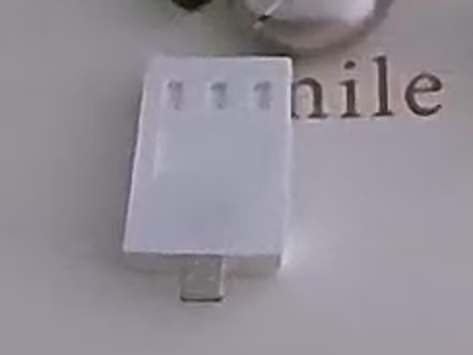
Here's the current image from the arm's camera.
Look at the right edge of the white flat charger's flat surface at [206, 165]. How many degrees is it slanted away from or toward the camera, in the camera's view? Toward by 2°.
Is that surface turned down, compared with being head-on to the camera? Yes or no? No.
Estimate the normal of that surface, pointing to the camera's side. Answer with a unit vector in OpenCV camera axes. (-0.01, -0.49, -0.87)
